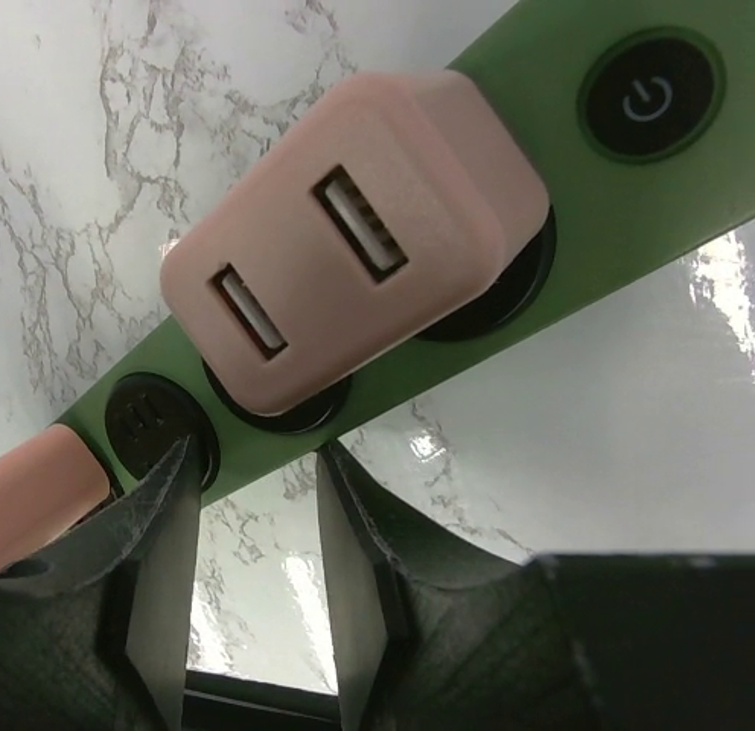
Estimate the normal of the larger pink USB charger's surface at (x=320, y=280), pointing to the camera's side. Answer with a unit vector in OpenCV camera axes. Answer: x=-0.33, y=0.35, z=-0.88
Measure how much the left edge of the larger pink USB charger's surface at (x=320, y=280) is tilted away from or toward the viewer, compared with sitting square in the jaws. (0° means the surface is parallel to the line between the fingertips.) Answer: Away by 29°.
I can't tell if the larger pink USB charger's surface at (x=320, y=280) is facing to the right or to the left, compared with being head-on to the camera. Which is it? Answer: Left.
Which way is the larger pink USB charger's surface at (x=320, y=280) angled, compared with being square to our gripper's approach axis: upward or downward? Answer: Up.
